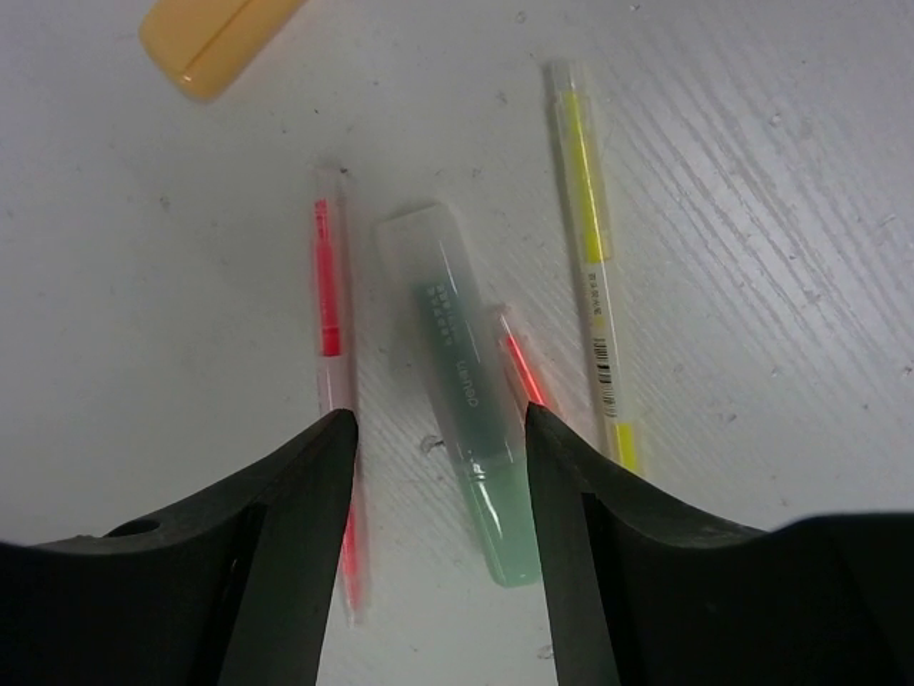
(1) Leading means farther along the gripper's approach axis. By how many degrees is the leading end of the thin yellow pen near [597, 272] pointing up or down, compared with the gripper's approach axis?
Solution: 54° up
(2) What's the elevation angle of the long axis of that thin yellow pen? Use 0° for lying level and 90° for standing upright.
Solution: 0°
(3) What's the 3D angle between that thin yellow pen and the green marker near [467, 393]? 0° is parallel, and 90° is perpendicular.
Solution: 6°
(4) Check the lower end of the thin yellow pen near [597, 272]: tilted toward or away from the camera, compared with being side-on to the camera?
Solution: away
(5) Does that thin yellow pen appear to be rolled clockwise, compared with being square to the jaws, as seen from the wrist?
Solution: no
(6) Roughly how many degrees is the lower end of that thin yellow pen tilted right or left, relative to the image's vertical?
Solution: 8° right
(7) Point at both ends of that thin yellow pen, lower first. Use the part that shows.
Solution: [624, 473] and [568, 58]
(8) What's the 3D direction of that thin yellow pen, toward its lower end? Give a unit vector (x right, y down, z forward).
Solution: [0.19, 0.95, 0.23]
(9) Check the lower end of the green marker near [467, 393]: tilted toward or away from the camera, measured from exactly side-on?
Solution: away
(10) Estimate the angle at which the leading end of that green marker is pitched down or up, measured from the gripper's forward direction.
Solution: 51° up
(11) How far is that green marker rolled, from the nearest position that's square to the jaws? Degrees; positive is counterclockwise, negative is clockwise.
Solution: 19
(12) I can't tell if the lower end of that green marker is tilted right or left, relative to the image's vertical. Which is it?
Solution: right
